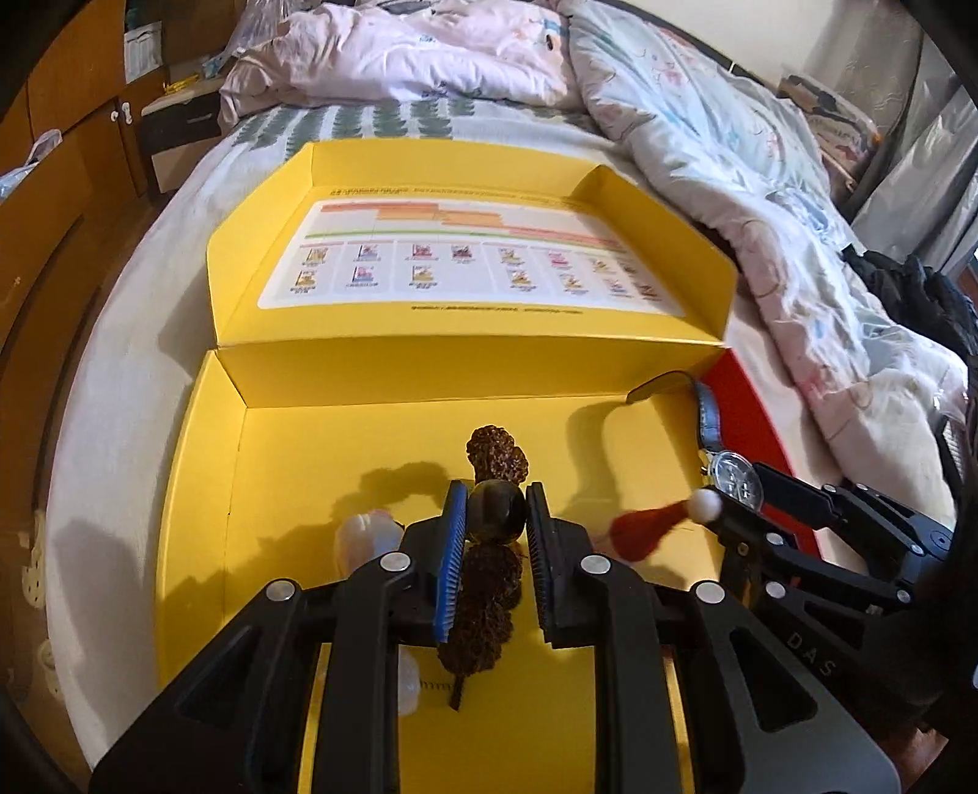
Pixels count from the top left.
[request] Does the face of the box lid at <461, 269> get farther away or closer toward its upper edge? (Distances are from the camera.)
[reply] Farther away
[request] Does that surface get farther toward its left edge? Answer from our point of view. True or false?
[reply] False
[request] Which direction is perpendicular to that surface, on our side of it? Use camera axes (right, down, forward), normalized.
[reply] [0.15, -0.65, -0.74]
